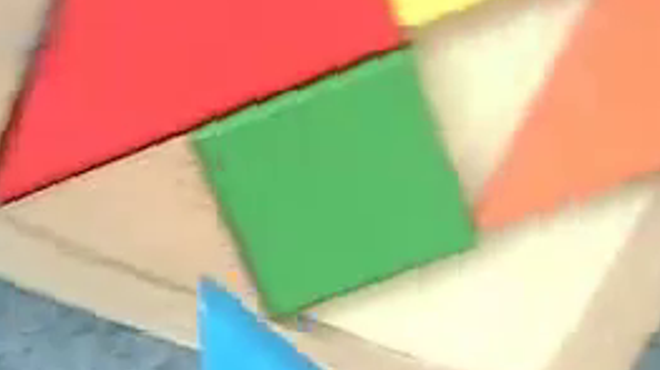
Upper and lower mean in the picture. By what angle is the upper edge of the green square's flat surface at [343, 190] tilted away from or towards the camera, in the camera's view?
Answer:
21° towards
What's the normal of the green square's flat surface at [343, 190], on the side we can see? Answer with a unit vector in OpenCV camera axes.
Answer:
[0.01, 0.35, -0.94]
